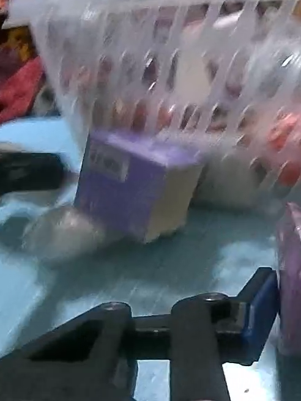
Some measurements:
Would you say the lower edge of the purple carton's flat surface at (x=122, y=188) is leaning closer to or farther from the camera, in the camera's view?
farther from the camera
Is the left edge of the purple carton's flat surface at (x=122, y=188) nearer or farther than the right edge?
farther
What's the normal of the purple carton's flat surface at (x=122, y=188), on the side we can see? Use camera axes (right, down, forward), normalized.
[-0.54, 0.16, -0.82]
